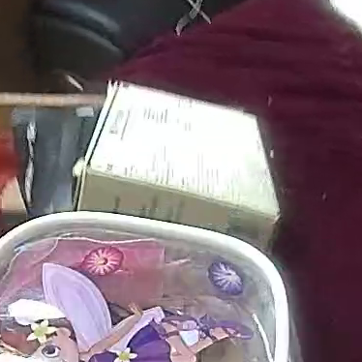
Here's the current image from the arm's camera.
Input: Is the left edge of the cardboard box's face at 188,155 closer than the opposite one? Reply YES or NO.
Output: YES
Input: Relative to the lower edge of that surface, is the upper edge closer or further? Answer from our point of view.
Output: further
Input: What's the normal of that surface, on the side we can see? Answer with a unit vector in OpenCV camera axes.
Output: x=0.26, y=-0.86, z=-0.44
